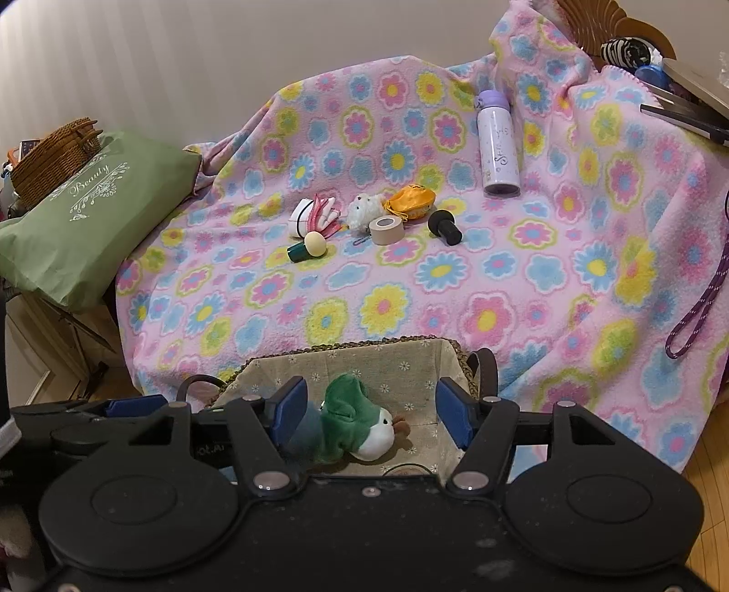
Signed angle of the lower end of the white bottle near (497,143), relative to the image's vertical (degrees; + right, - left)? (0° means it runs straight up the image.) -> 6
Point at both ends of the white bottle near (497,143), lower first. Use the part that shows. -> (501,197) and (491,90)
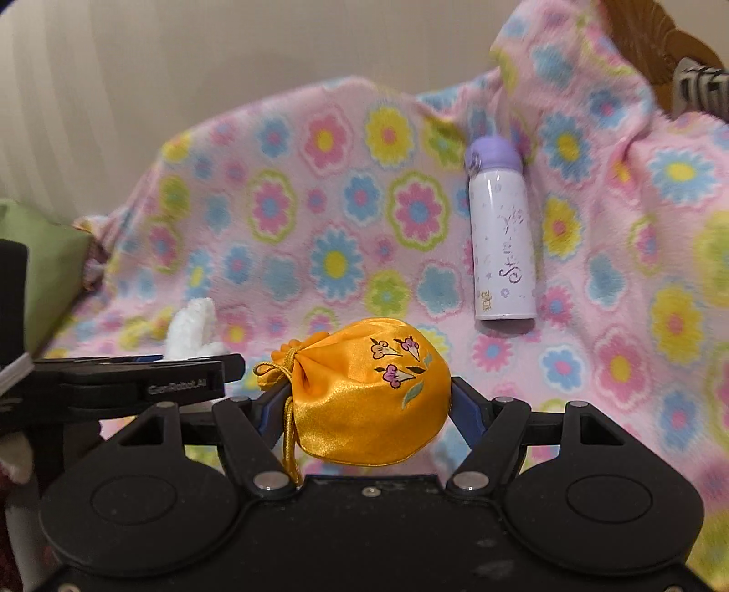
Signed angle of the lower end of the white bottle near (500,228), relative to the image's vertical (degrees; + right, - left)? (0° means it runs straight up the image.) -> 6
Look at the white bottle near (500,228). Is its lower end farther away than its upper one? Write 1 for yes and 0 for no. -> 0
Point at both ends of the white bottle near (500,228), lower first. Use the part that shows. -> (507,322) and (486,135)
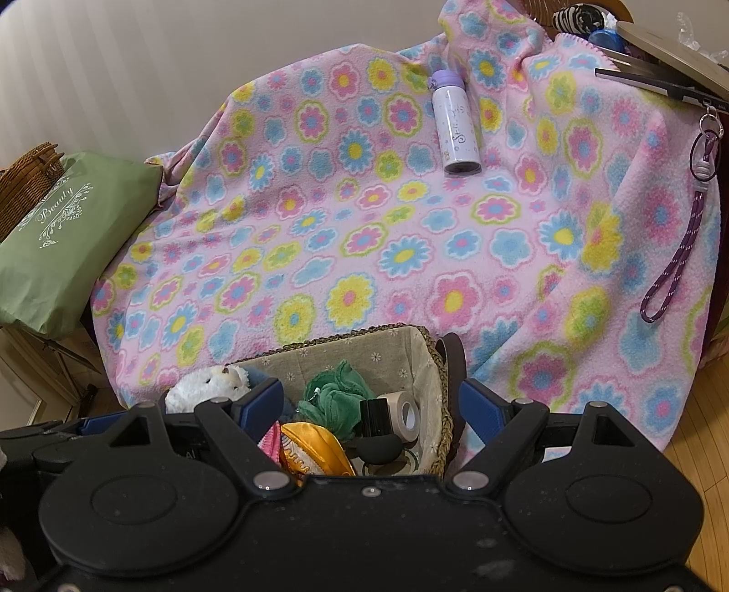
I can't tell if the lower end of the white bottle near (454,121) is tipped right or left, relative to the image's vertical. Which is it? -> right
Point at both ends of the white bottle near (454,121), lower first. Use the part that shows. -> (464,174) and (443,69)
